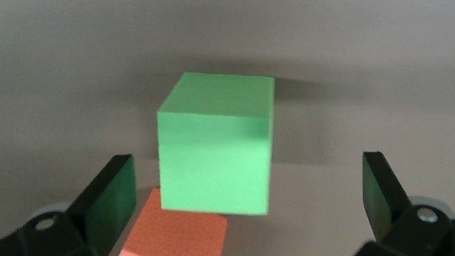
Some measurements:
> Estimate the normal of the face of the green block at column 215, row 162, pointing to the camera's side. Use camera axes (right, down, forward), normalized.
[-0.14, 0.47, -0.87]
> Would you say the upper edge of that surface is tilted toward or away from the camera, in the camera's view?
Toward
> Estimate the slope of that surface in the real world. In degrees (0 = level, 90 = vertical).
2 deg
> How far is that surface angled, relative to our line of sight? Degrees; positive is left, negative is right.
11
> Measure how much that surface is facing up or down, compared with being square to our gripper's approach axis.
Down by 5 deg
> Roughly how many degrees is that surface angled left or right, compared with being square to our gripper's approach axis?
Left by 2 deg
